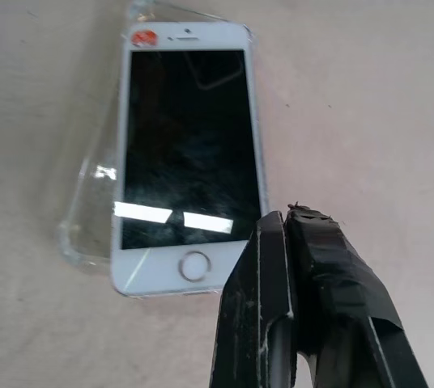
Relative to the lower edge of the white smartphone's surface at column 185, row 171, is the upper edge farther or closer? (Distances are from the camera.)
Farther
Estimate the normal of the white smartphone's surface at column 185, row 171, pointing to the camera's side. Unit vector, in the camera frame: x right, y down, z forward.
(0.08, -0.29, -0.95)
